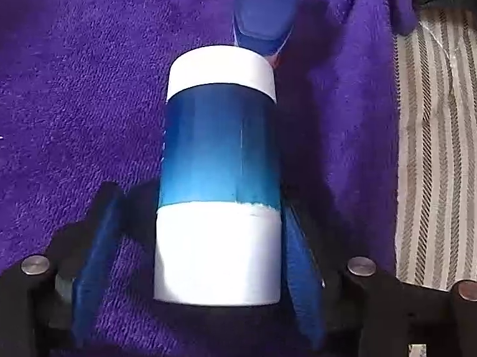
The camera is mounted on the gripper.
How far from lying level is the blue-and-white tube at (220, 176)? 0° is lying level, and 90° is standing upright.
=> 1°
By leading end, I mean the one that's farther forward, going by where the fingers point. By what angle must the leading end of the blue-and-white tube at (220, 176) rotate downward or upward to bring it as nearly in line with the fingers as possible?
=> Turn it down by 48°
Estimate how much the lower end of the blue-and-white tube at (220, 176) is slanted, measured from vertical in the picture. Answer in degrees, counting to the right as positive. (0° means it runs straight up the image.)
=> 1
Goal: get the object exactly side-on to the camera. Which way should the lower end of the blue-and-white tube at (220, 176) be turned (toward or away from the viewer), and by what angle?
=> Turn it away from the viewer by 17°
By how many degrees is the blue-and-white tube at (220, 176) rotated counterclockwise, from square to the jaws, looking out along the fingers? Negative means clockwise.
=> 0
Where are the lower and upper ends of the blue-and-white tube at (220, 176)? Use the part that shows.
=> (222, 306) and (217, 46)
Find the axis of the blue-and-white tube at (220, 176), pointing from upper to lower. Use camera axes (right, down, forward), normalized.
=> x=0.04, y=0.97, z=-0.25
